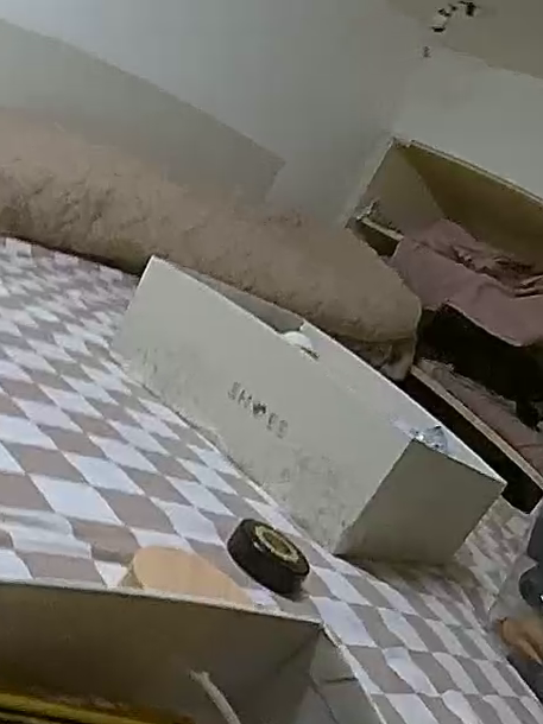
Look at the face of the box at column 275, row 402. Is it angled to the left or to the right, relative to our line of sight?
to the left
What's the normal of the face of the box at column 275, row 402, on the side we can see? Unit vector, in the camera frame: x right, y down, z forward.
(-0.55, -0.18, -0.81)
